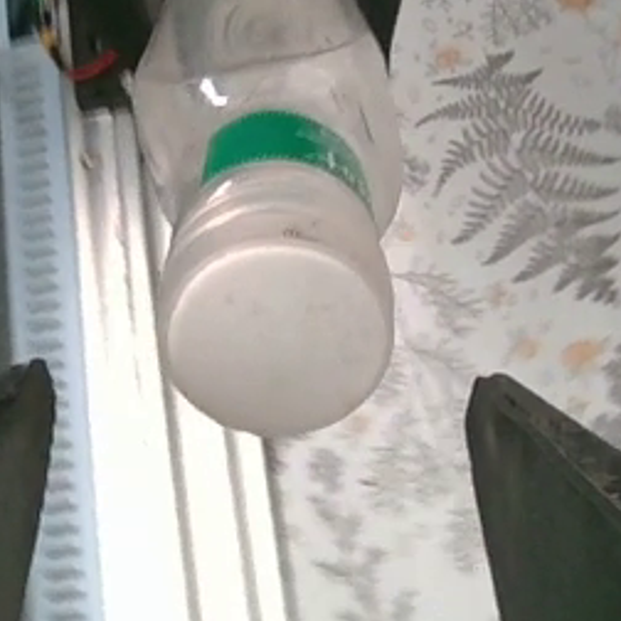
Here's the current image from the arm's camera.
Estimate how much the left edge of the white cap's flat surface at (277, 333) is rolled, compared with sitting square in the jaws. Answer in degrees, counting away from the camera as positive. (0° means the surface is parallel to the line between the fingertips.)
-1
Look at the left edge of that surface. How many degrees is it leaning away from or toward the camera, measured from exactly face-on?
1° toward
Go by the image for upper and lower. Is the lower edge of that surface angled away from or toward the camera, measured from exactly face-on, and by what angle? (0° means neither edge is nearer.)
25° away
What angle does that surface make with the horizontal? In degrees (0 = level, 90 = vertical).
40°
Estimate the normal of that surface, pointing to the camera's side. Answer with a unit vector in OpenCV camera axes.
[0.05, 0.40, -0.92]
